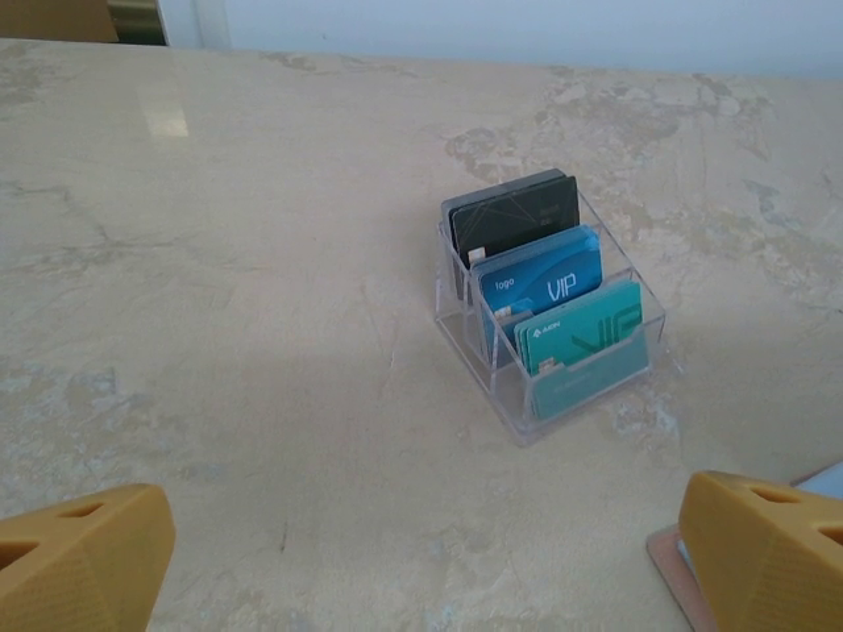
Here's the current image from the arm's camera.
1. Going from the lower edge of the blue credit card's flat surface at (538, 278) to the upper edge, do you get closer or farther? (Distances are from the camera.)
closer
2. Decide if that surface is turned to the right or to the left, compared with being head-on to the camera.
right
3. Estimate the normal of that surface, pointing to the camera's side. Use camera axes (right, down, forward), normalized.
[0.45, 0.17, -0.87]
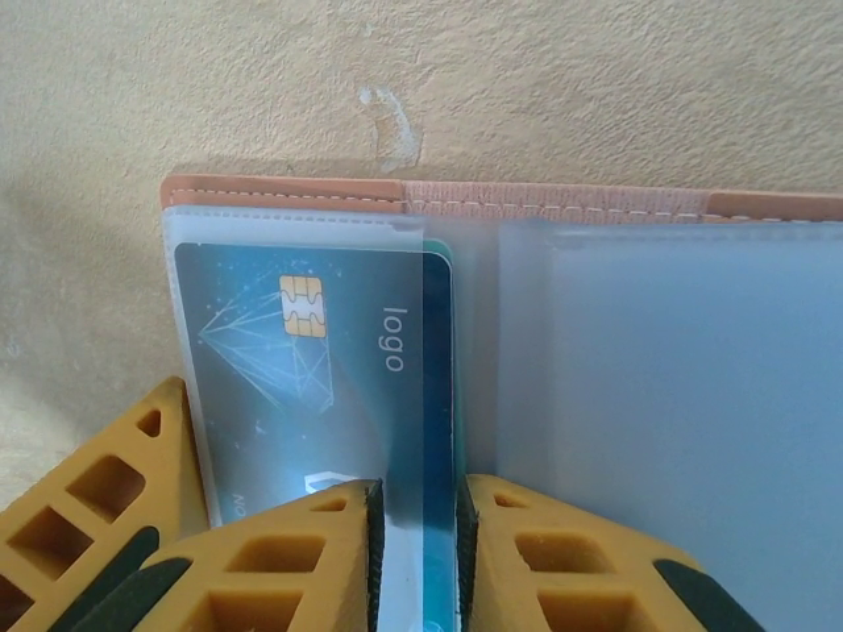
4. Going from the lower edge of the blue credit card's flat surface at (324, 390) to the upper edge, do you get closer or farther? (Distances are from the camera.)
closer
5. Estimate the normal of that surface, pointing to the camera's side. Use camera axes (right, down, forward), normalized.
[-0.31, 0.33, -0.89]
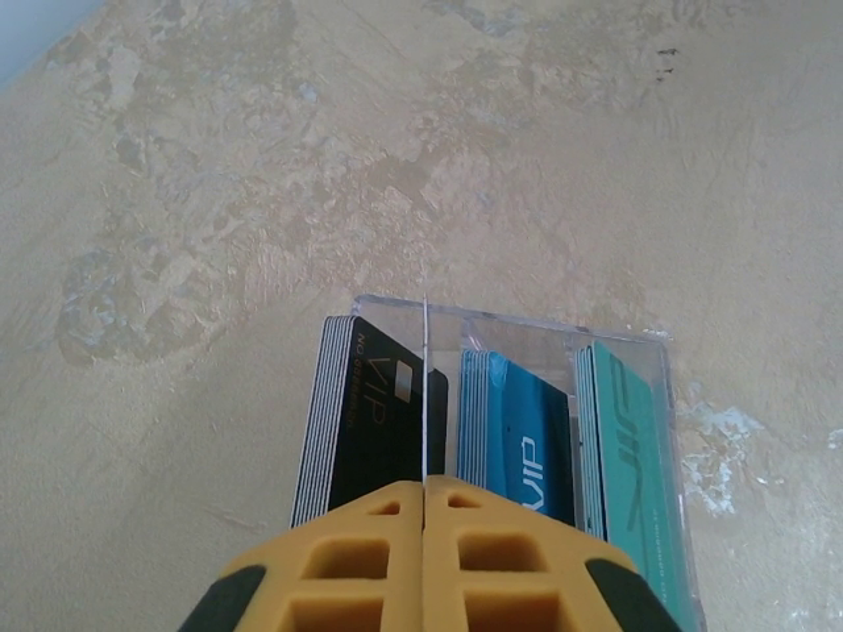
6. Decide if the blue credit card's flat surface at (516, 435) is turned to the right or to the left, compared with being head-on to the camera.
right
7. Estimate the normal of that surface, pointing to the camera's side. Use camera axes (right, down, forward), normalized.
[0.75, -0.24, -0.62]
